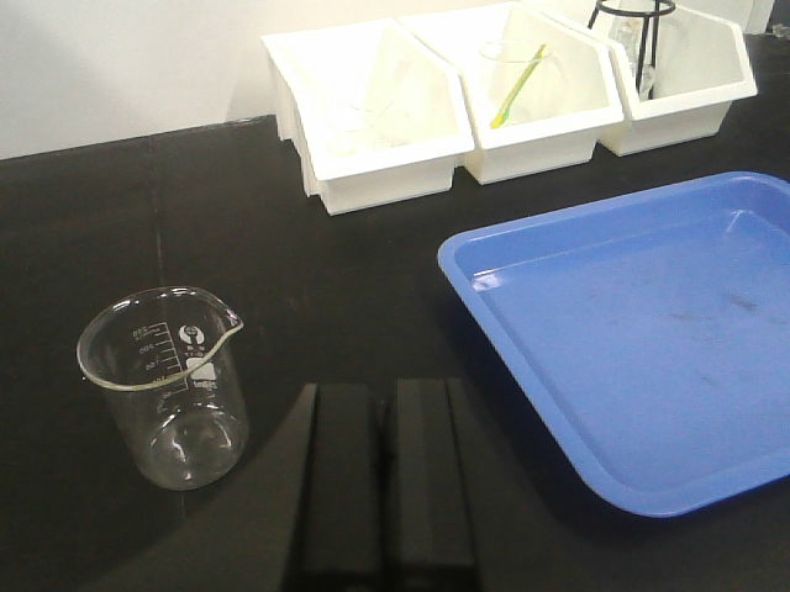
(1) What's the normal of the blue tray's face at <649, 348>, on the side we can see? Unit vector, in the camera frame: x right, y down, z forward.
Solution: [-0.03, -0.76, -0.65]
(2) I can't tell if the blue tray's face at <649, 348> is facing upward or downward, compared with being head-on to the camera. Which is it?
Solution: Upward
